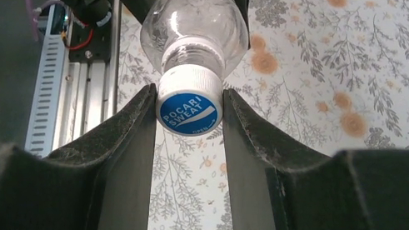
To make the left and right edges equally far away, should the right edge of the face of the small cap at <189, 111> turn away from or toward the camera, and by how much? Turn it 5 degrees away from the camera
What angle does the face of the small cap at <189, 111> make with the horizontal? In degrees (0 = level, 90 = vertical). 62 degrees
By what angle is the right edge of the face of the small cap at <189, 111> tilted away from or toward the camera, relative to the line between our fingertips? 3 degrees toward the camera
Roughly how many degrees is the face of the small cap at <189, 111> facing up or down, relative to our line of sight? 42 degrees down
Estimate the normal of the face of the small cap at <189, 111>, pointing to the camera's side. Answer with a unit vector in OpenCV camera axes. [-0.03, 0.67, -0.74]
